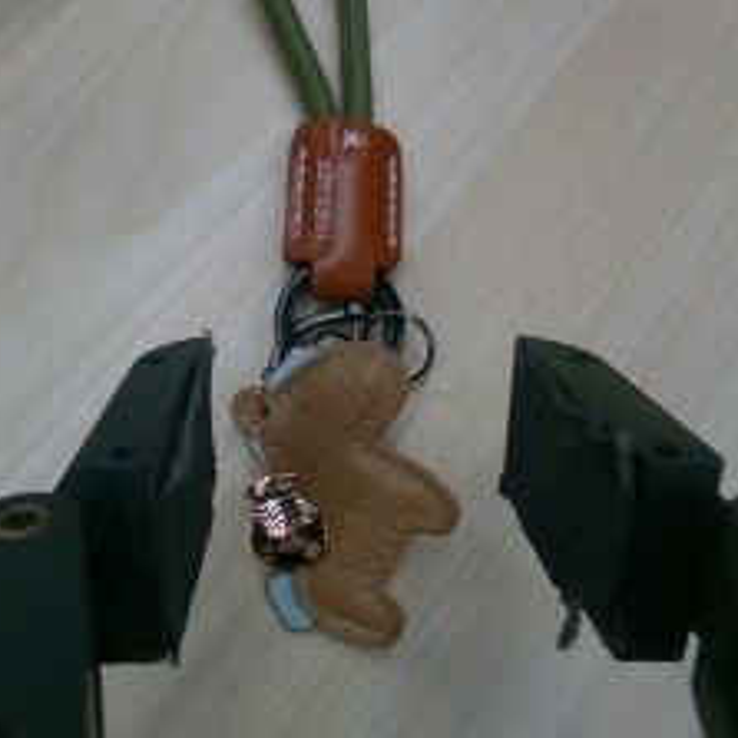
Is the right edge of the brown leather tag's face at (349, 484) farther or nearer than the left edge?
nearer
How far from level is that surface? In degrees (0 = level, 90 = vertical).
21°
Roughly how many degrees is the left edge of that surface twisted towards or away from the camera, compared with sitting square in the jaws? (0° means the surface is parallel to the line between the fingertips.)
15° away from the camera
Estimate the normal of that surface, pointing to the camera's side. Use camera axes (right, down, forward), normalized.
(-0.17, 0.01, -0.99)
